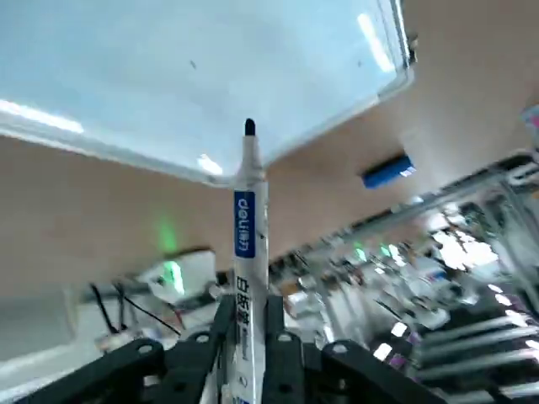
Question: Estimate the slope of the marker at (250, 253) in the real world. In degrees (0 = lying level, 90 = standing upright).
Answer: 65 degrees.

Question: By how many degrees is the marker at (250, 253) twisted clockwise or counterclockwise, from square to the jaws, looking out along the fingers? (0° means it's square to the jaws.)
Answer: 0 degrees.

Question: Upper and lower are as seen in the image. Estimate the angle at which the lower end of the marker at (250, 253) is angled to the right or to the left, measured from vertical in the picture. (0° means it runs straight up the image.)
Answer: 0 degrees.

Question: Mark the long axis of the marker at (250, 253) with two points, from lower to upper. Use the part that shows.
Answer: (251, 403) and (250, 119)

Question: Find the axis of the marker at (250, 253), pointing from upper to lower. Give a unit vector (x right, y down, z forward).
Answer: x=0.00, y=1.00, z=-0.03

